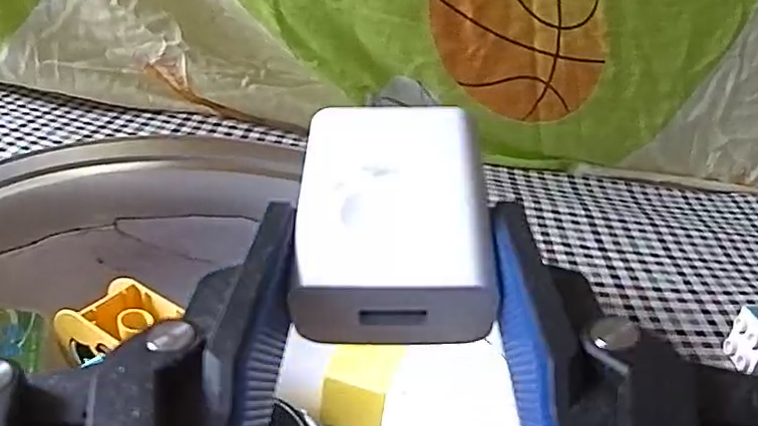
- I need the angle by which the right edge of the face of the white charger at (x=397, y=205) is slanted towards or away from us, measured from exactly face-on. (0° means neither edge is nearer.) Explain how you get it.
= Normal (right, down, forward): (-0.06, -0.61, -0.79)
Result: towards by 3 degrees
